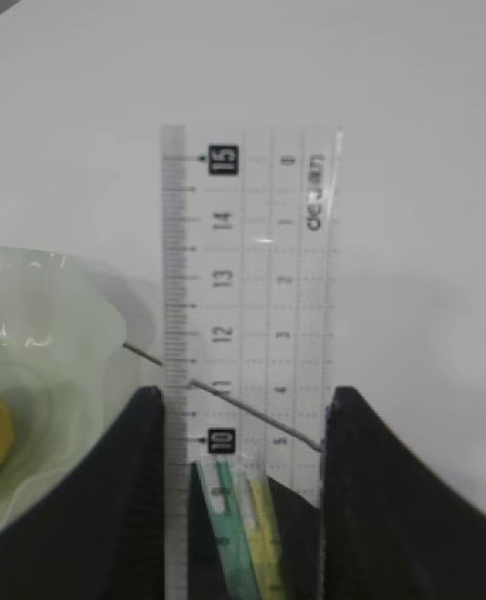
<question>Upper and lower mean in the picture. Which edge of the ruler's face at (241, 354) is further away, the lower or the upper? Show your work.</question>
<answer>Normal (right, down, forward): [0.02, 0.25, -0.97]
Result: lower</answer>
